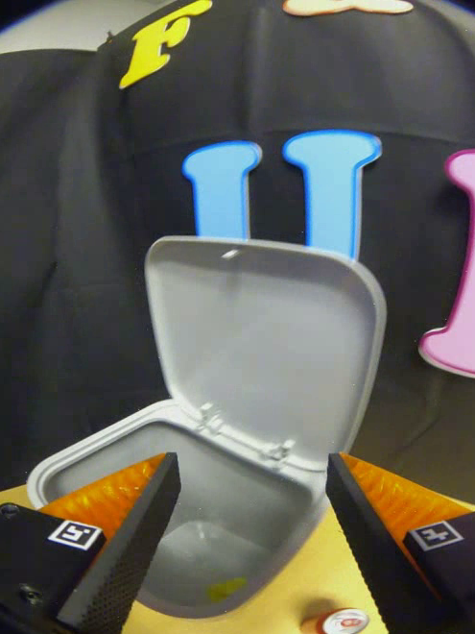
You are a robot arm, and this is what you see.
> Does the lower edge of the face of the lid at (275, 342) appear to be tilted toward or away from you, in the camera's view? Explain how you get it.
Normal (right, down, forward): (-0.60, 0.34, -0.73)
Result: away
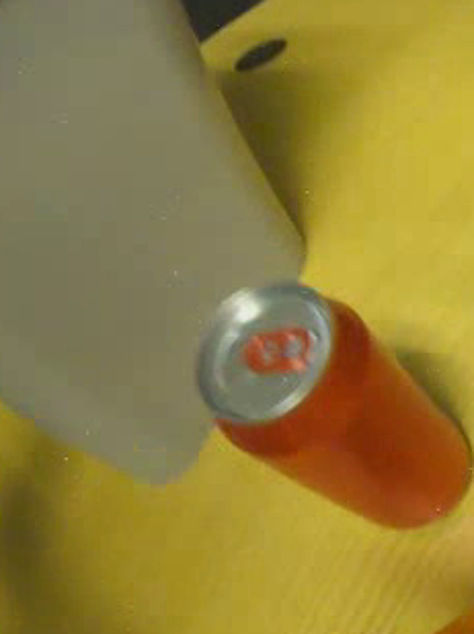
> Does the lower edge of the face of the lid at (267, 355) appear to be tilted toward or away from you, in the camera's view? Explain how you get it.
Normal (right, down, forward): (-0.54, -0.48, -0.70)
Result: toward
